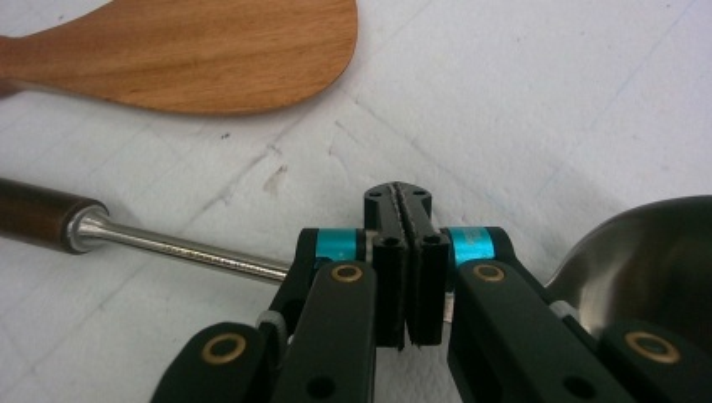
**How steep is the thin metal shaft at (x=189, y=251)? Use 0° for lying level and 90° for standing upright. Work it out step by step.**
Ends: right (x=286, y=275); left (x=71, y=223)
Axis, left to right (right, down, forward): x=0.97, y=0.21, z=-0.09
Up: x=-0.06, y=-0.31, z=-0.95
Result: 2 degrees.

